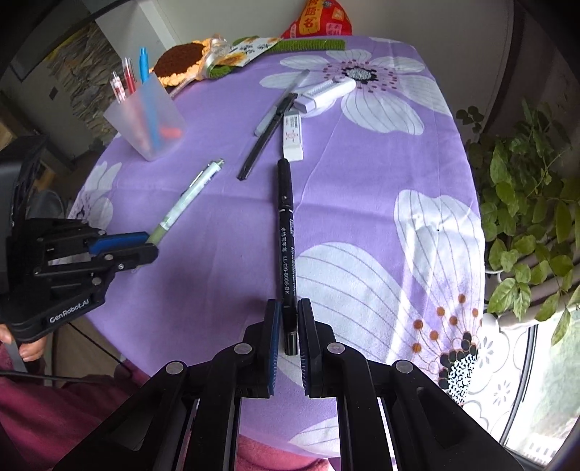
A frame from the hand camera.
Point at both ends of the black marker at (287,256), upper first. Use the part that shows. (284,157) and (291,355)
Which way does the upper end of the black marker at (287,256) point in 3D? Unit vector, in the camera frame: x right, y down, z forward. (-0.04, -0.91, 0.41)
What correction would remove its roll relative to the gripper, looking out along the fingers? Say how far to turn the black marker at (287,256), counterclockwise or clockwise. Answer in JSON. {"turn": "clockwise", "degrees": 3}
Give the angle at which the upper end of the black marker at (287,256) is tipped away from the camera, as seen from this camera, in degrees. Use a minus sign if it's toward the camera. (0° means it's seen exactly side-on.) 23
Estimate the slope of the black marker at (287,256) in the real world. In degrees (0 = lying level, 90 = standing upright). 1 degree
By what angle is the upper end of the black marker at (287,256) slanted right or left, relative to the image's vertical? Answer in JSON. {"direction": "left", "degrees": 2}
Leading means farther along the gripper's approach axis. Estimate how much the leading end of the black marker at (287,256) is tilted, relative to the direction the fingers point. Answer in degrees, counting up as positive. 54
